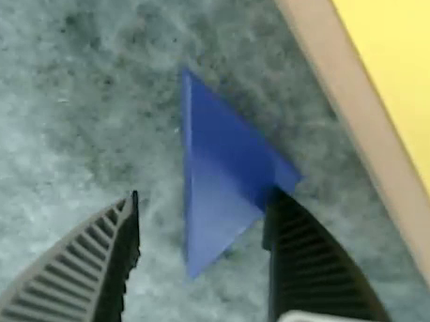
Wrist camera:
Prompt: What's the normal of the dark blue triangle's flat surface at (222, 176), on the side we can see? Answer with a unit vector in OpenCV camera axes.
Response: [0.08, 0.37, -0.92]

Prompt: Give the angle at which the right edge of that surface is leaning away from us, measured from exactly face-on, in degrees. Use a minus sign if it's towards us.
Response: 6

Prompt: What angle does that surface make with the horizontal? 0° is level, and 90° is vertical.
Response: 3 degrees

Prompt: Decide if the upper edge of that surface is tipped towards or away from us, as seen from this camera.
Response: towards us

